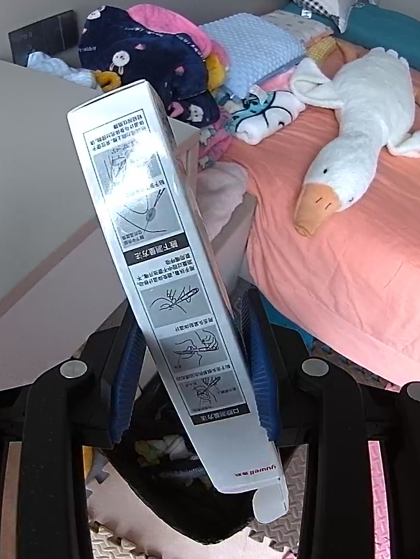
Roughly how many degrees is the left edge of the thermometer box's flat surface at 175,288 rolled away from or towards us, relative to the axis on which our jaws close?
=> 4 deg away.
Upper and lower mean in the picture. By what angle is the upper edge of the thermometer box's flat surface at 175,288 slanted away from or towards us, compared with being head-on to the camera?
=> 15 deg towards.
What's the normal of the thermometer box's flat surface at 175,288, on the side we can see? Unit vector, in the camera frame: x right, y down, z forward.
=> x=-0.03, y=0.24, z=-0.97
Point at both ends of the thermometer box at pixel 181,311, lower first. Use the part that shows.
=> 270,521 and 105,92
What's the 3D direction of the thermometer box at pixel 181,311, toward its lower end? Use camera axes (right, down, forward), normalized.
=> x=0.33, y=0.92, z=0.21
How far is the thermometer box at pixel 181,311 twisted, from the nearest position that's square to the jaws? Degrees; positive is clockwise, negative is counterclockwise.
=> -20
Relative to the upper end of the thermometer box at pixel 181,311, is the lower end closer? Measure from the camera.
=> No.
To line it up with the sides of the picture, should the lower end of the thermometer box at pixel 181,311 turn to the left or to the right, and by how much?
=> Turn it 21 deg left.
